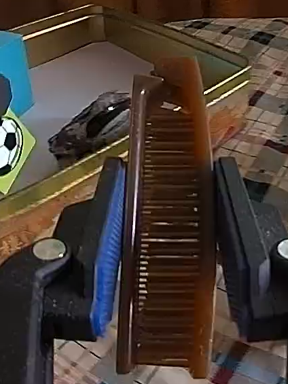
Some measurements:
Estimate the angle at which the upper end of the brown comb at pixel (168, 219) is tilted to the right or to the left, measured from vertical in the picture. 0 degrees
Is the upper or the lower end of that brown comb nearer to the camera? lower
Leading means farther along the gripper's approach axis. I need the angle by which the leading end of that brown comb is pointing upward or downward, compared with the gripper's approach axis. up by 30 degrees
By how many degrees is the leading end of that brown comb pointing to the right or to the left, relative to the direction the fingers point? 0 degrees
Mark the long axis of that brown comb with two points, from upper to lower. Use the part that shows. (168, 57) and (168, 377)
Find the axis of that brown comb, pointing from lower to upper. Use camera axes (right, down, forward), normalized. x=0.03, y=-0.89, z=0.46
